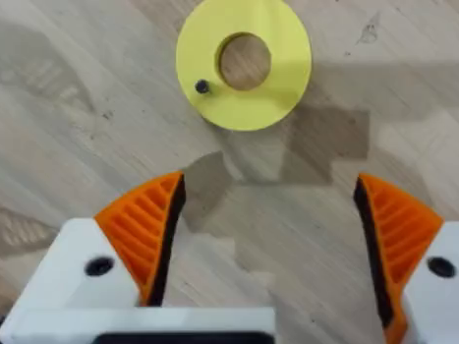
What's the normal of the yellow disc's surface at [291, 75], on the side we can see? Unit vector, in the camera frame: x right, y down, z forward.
x=-0.15, y=0.22, z=-0.97

